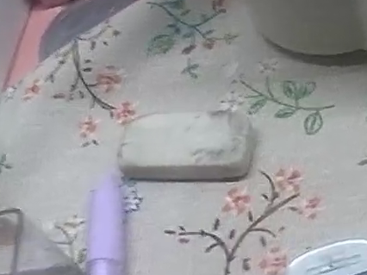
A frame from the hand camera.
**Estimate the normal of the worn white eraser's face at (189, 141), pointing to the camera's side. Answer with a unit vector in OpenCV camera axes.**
(-0.34, -0.53, -0.78)

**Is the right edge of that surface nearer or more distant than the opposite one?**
nearer

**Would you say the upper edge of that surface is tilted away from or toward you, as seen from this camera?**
away

